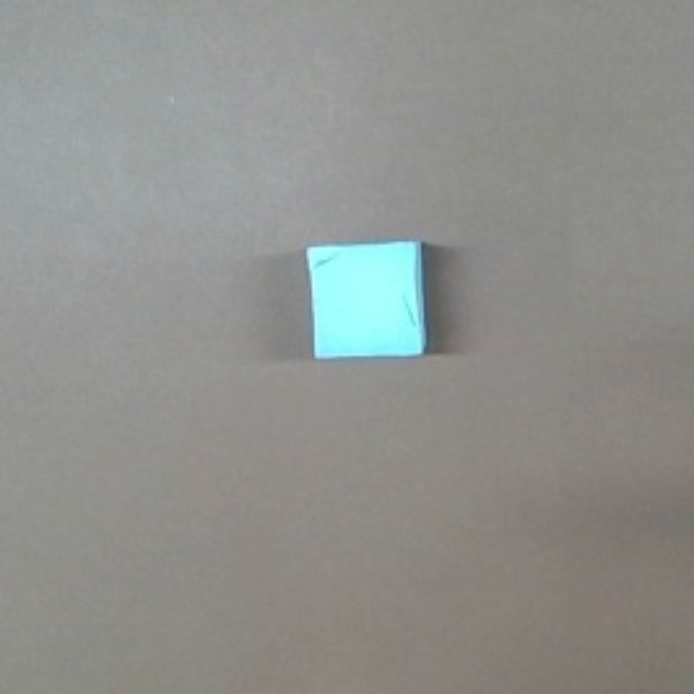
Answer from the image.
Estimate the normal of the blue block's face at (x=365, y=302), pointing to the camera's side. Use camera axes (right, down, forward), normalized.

x=-0.09, y=0.07, z=-0.99

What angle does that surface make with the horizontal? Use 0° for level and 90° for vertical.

2°

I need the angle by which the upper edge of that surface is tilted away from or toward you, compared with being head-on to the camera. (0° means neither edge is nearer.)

2° toward

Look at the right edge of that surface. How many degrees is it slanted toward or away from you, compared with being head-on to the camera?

4° toward

